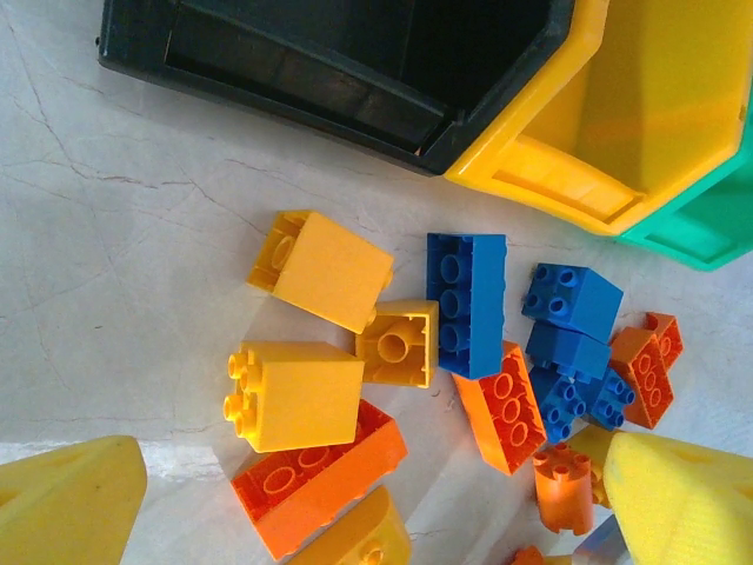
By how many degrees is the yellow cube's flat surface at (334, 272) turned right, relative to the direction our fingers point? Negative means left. 31
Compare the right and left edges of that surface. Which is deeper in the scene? Right
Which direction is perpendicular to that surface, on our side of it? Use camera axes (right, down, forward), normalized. x=0.51, y=0.12, z=-0.85
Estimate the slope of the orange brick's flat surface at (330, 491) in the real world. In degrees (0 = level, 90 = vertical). 1 deg
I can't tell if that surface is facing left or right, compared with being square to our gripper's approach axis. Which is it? Right
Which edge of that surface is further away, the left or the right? Right
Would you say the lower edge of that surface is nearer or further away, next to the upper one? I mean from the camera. Further away
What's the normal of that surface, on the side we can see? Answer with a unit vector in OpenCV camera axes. x=0.54, y=0.14, z=-0.83
